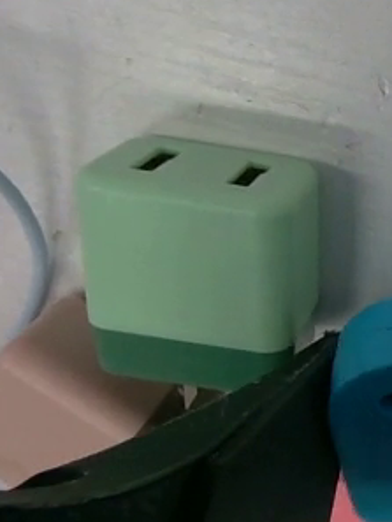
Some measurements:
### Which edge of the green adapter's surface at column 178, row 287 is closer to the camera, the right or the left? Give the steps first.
Normal (right, down, forward): (-0.42, 0.43, -0.80)
Result: Right.

